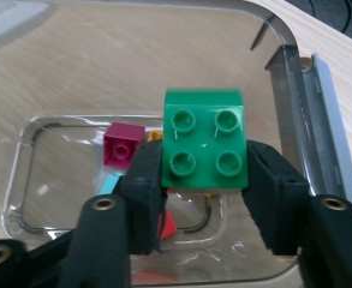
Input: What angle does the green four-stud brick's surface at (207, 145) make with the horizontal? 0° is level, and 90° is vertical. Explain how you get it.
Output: Normal (right, down, forward): x=-0.08, y=-0.17, z=-0.98
Up: x=0.05, y=-0.34, z=-0.94
Result: 12 degrees
